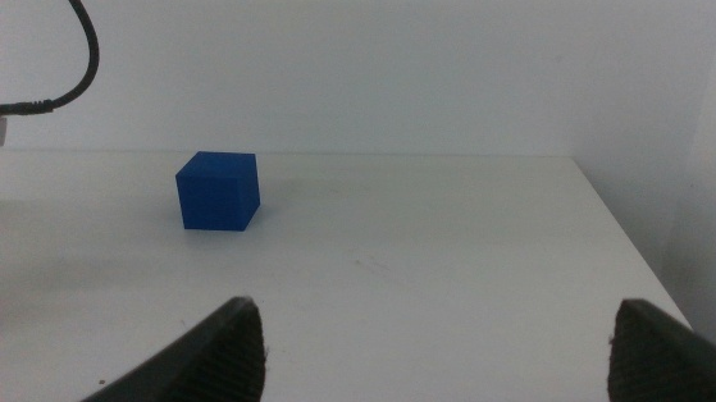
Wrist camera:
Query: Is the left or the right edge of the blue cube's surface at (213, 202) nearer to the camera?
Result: The right edge.
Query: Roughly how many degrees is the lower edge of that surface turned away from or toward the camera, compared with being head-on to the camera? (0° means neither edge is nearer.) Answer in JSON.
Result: {"direction": "away", "degrees": 31}
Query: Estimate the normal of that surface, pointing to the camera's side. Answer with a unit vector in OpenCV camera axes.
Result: x=-0.10, y=0.49, z=-0.87
